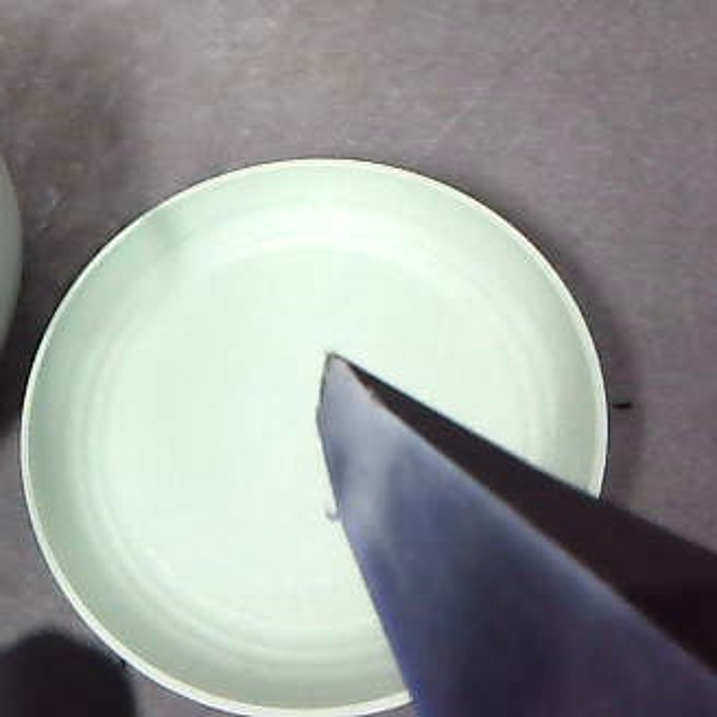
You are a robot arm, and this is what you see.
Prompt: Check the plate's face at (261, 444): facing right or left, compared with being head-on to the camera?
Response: left

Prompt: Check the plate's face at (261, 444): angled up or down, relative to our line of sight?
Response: up

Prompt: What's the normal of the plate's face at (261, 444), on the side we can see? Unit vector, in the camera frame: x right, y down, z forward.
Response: (-0.18, -0.39, -0.90)

